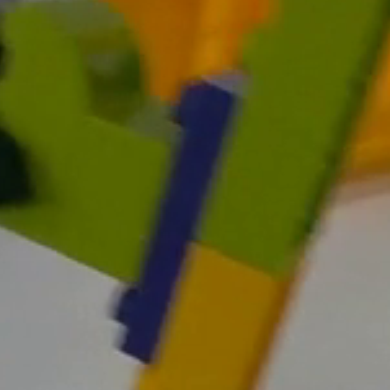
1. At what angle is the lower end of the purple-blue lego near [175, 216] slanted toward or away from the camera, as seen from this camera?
Away from the camera by 21°
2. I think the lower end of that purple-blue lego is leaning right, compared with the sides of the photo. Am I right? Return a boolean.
False
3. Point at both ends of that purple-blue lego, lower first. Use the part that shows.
[130, 358] and [221, 70]
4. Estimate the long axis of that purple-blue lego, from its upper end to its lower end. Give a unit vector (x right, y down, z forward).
x=-0.30, y=0.89, z=0.33
